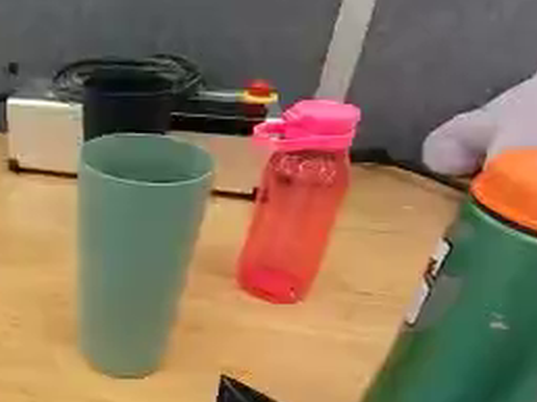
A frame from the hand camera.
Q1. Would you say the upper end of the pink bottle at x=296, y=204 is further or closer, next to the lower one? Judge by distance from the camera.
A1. Closer

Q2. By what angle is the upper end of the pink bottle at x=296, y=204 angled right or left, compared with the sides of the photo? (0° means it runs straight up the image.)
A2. Right by 15°

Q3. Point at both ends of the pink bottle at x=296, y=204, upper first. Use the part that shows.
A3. x=323, y=100 and x=271, y=300

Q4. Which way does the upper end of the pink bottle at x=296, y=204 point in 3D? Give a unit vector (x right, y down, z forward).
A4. [0.16, -0.91, -0.39]

